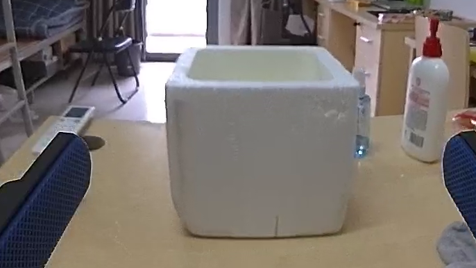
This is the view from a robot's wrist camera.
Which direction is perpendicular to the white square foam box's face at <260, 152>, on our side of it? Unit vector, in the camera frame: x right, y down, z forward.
(0.01, 0.40, -0.92)

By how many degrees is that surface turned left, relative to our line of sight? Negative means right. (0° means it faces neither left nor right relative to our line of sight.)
-4

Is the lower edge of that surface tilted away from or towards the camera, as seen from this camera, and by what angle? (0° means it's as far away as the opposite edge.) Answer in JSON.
{"direction": "away", "degrees": 26}

